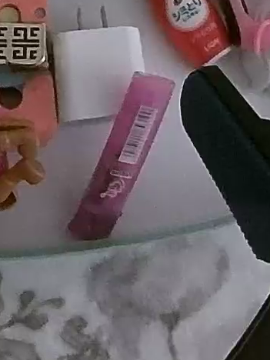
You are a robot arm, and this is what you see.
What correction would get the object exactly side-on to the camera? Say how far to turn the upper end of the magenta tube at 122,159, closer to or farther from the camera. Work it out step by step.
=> Ends: upper 154,74; lower 84,242
Axis, lower to upper (right, down, forward): [0.35, -0.86, -0.37]
Result: Turn it farther from the camera by 21 deg.
